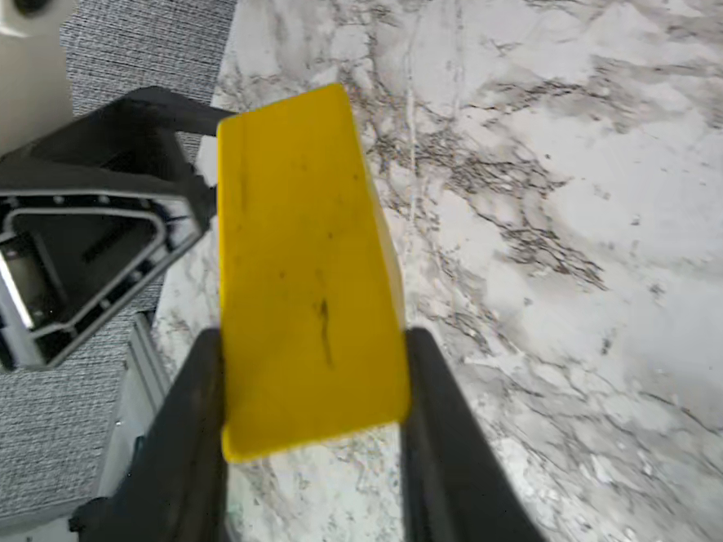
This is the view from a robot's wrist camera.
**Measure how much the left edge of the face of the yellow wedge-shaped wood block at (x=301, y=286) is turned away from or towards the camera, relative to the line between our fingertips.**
away by 13°

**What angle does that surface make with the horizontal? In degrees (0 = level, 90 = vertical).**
44°

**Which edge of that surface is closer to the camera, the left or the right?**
right

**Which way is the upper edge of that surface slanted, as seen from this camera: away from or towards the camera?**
away

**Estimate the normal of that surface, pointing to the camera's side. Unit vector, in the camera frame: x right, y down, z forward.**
[-0.17, -0.36, -0.92]

